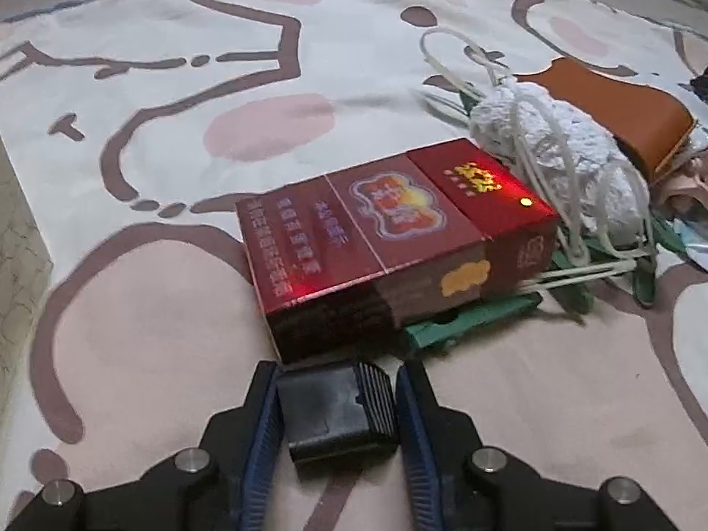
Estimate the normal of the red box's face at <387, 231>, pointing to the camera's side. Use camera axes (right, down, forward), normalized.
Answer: [-0.09, -0.70, -0.71]
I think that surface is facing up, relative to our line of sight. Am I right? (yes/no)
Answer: Yes.
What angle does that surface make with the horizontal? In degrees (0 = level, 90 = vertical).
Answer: 9 degrees.
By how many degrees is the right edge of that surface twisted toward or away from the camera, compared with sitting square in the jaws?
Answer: Toward the camera by 8 degrees.
